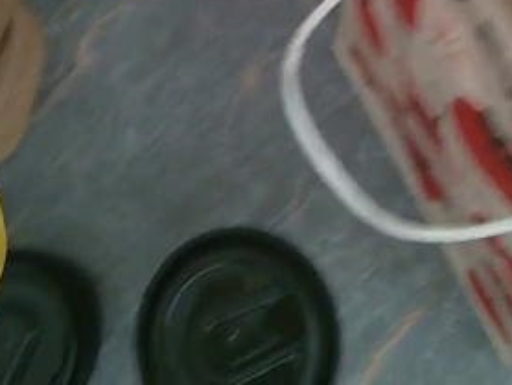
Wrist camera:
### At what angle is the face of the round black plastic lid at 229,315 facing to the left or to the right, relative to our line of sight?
left by 9°

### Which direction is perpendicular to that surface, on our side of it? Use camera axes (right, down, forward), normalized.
[-0.12, -0.10, -0.99]

